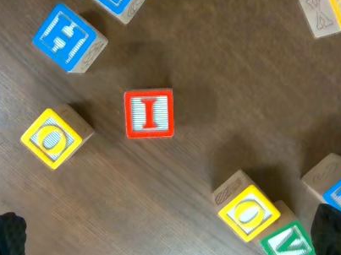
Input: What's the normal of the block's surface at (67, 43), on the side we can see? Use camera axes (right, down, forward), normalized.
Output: (-0.01, 0.16, -0.99)
